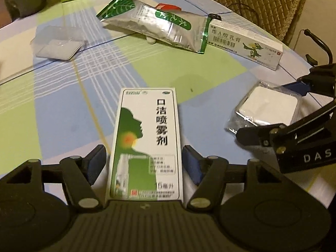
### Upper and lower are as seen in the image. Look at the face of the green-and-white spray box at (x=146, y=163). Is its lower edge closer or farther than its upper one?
closer

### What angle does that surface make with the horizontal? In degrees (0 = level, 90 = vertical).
6°

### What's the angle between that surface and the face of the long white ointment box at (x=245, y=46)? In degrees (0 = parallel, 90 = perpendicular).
84°

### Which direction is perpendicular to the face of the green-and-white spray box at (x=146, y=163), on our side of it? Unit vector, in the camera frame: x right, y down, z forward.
x=0.04, y=-0.45, z=-0.89

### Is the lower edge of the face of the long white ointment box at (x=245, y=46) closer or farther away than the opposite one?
farther away

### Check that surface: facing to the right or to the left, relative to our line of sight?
left

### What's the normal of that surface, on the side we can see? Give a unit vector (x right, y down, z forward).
x=-0.49, y=0.72, z=-0.50

